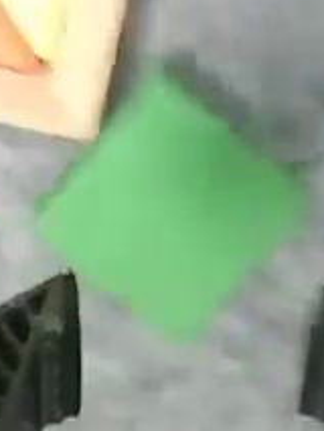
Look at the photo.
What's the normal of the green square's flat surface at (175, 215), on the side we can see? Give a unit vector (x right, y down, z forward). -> (0.02, 0.35, -0.94)
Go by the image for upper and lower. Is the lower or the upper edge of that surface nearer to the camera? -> The upper edge.
